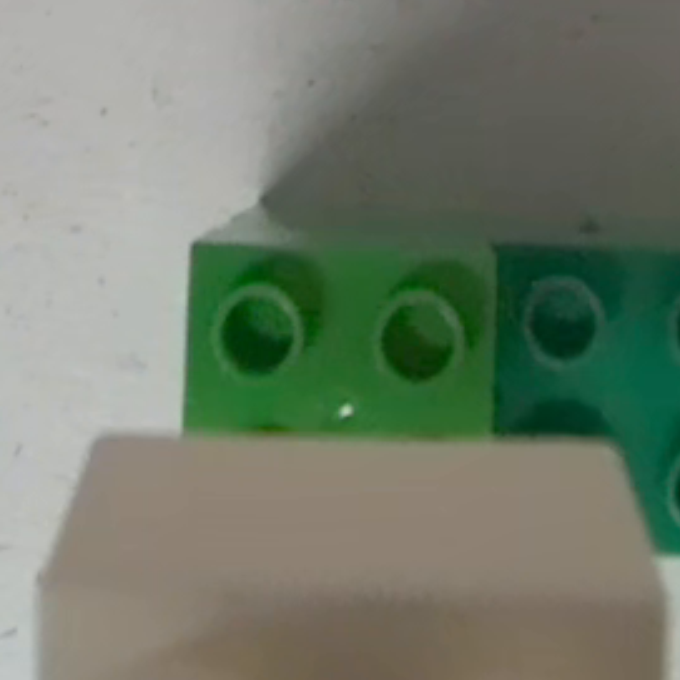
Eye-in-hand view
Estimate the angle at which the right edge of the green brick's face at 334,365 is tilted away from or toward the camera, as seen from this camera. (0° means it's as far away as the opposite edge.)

Toward by 3°

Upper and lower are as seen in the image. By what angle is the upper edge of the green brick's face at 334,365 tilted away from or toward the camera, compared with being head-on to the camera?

Toward by 5°

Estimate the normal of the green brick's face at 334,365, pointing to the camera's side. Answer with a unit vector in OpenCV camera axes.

(-0.05, 0.08, -1.00)

